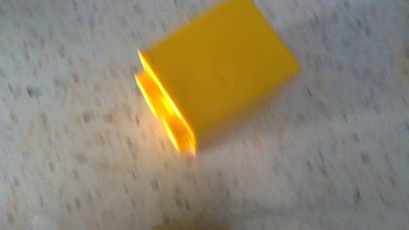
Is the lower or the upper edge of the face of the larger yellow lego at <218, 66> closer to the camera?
the lower edge
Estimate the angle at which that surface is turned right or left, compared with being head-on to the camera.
right by 5 deg
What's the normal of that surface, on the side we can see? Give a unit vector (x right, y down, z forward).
x=0.04, y=-0.29, z=-0.96
